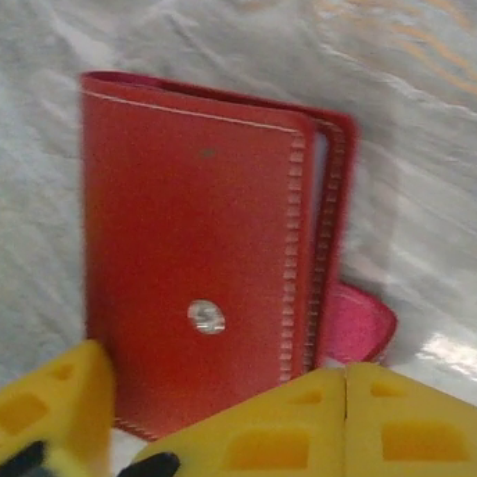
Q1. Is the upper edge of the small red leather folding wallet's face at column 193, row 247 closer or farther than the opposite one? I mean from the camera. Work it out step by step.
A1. Normal (right, down, forward): x=-0.55, y=0.29, z=-0.78
Result: Closer

